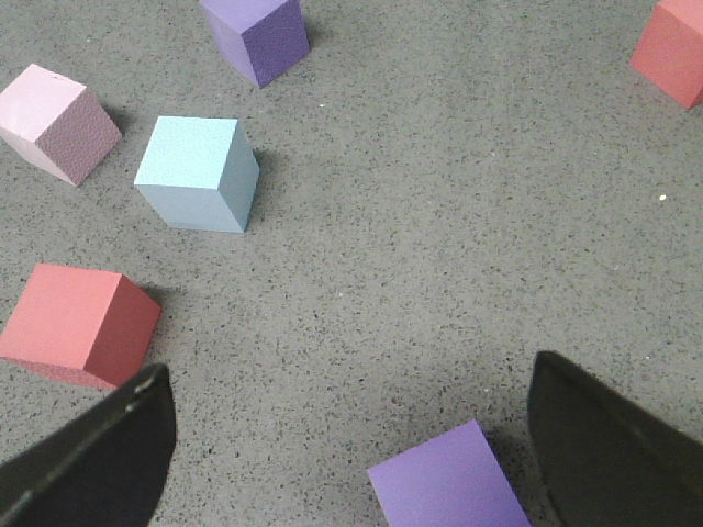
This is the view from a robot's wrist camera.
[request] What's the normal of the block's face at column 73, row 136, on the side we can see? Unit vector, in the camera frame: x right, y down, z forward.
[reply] (0.87, 0.41, -0.28)
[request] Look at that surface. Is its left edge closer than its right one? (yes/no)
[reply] Yes.
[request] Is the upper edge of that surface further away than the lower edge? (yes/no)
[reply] No.
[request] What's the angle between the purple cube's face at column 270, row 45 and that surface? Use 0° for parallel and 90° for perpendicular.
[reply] 17°.
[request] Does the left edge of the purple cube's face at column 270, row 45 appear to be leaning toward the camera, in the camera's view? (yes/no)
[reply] Yes.
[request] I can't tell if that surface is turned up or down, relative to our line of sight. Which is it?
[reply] Down.
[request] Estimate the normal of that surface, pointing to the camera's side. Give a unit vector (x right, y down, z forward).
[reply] (0.69, 0.61, -0.39)
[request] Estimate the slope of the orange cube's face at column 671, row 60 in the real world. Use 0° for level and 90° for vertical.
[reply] 90°.
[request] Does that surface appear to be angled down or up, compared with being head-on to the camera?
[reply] Down.
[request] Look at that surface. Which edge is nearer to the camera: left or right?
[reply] The right edge.
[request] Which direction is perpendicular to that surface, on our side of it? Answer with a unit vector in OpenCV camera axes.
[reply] (-0.85, 0.50, -0.15)
